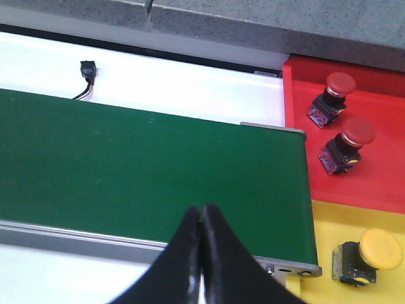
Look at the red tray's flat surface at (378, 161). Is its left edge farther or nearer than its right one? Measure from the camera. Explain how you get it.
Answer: Normal (right, down, forward): [0.10, -0.56, -0.82]
Result: Nearer
